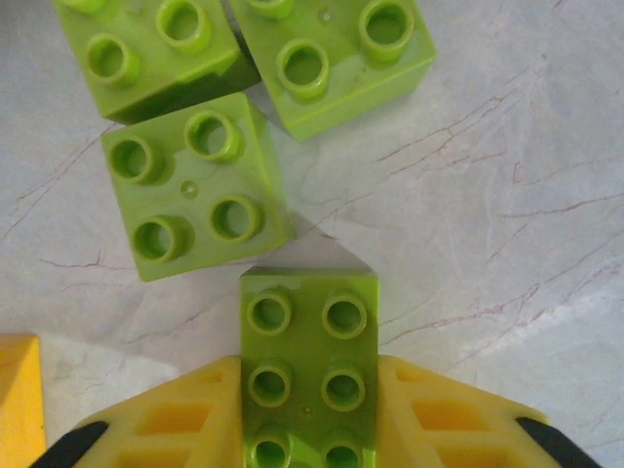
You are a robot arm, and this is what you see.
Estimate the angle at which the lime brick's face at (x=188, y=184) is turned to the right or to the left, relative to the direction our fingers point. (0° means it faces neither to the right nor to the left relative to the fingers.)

to the left by 3°

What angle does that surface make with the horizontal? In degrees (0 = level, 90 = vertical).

3°

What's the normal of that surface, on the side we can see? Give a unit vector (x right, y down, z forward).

[-0.03, 0.07, -1.00]

